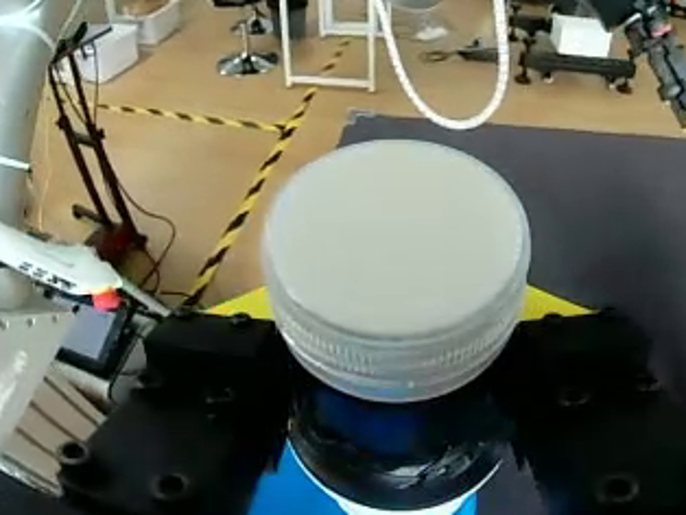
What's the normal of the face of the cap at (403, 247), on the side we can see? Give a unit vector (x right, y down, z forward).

x=-0.10, y=-0.48, z=-0.87

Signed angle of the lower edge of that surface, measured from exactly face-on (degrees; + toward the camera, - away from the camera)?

30

